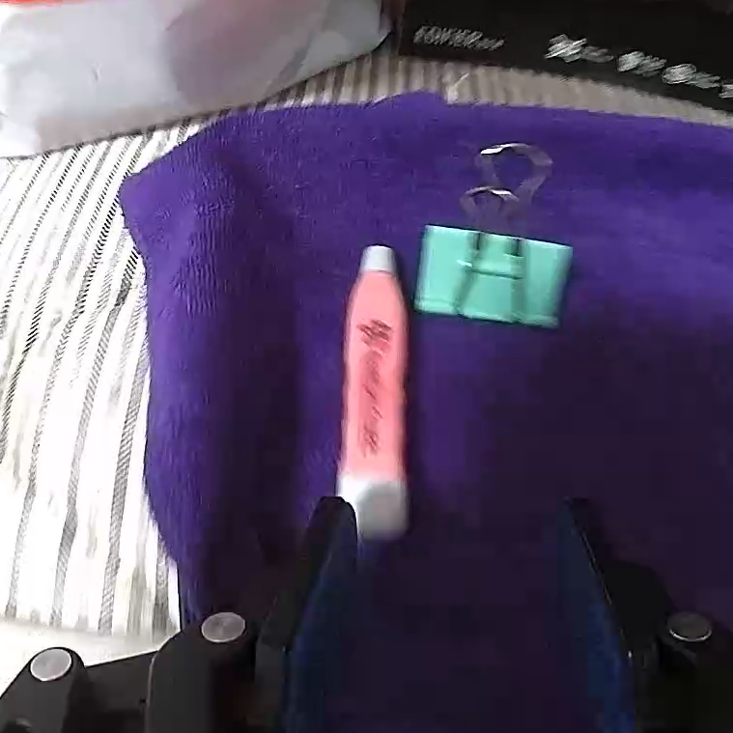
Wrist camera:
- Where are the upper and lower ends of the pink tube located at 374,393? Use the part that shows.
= 380,245 and 372,540
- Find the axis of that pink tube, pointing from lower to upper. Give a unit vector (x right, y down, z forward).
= x=0.04, y=-0.87, z=0.49
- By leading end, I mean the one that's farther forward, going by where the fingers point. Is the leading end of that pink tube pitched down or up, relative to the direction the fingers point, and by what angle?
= Up by 45 degrees.
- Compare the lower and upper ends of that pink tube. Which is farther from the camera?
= Upper.
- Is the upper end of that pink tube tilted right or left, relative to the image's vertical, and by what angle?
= Right by 2 degrees.
